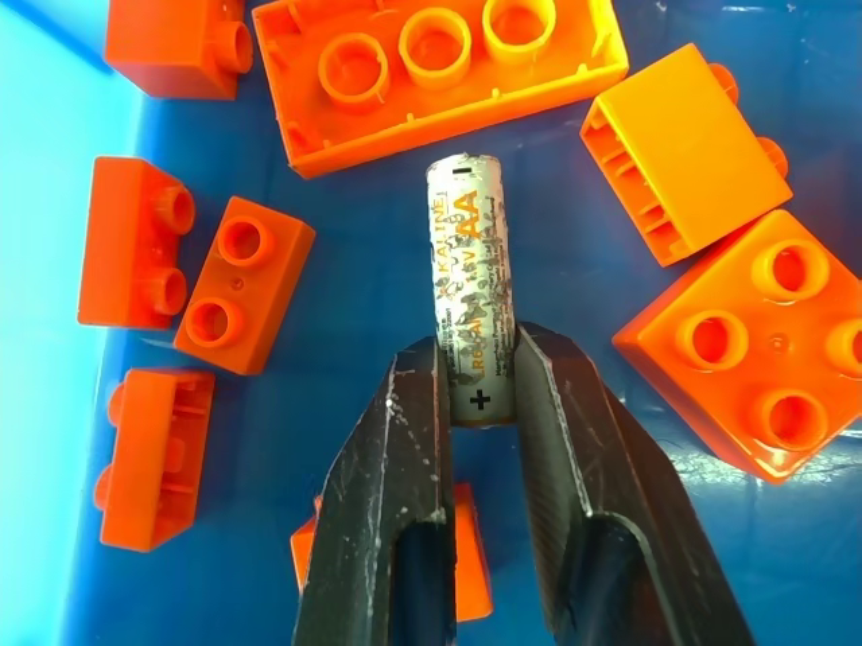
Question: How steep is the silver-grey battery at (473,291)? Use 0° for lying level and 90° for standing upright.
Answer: 5 deg.

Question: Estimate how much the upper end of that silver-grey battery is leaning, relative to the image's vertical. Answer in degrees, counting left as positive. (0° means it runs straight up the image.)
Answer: 4

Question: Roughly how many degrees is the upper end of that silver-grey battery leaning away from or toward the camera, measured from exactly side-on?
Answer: 11 deg away.

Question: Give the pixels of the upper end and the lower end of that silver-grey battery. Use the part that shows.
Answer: (463,154) and (482,426)

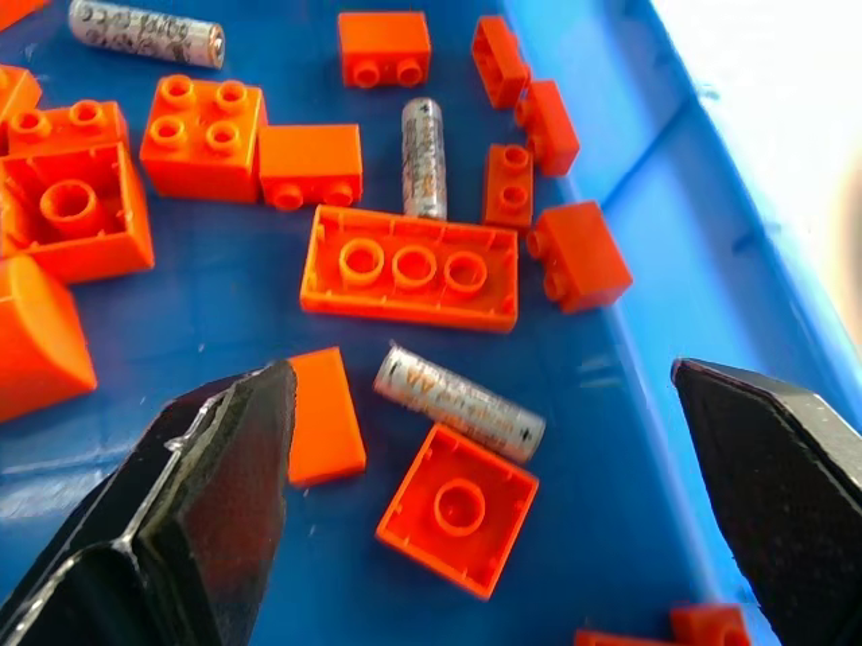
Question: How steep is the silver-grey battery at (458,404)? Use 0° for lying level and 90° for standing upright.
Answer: 1 deg.

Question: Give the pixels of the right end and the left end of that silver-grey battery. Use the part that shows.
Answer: (538,445) and (381,364)

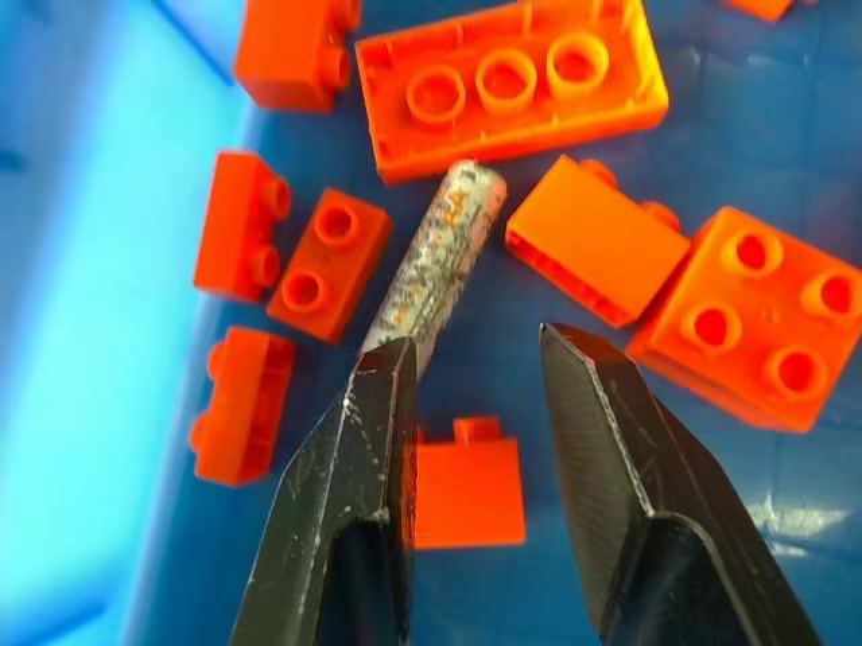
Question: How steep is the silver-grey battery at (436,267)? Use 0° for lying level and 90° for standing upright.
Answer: 7 deg.

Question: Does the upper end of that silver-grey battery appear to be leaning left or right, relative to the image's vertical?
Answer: Right.

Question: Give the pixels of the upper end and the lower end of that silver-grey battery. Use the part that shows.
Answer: (486,168) and (388,364)

